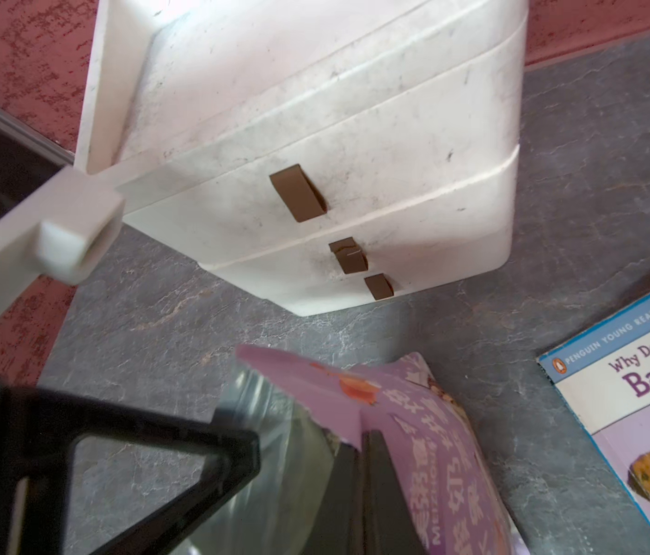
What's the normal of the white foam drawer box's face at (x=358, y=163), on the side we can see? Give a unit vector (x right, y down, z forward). (0.05, 0.89, -0.45)
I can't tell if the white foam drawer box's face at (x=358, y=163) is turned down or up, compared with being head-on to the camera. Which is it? Down
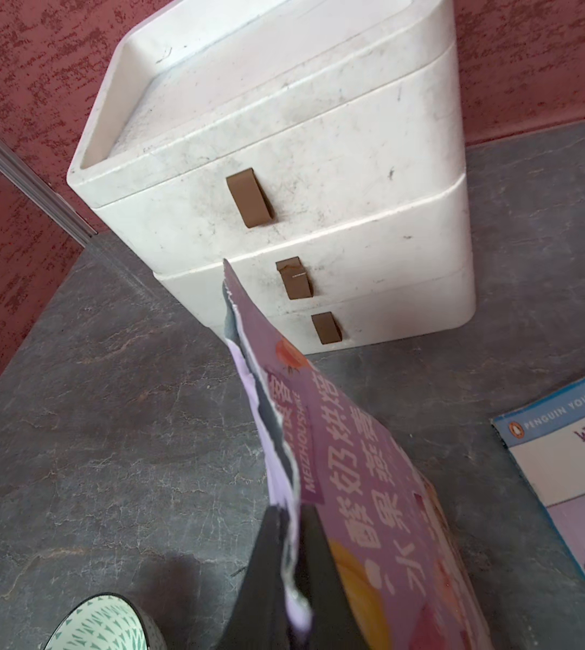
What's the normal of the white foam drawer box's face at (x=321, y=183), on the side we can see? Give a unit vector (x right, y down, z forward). (-0.07, 0.81, -0.58)
